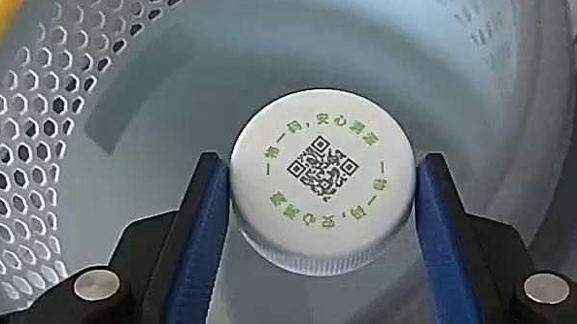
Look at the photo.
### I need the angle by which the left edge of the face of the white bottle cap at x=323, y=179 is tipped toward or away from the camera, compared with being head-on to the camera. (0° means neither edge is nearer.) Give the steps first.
Normal (right, down, forward): x=-0.09, y=-0.30, z=-0.95
Result: 2° away from the camera.

